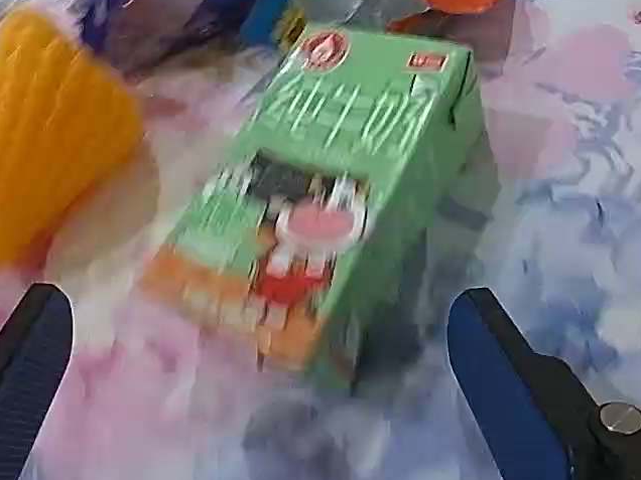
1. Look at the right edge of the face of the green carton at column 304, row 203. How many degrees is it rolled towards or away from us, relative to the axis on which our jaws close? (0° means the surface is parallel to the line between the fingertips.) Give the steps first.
Normal (right, down, forward): (-0.29, -0.45, -0.85)
Line between the fingertips: (0.99, -0.01, 0.11)
Result: Towards us by 22°
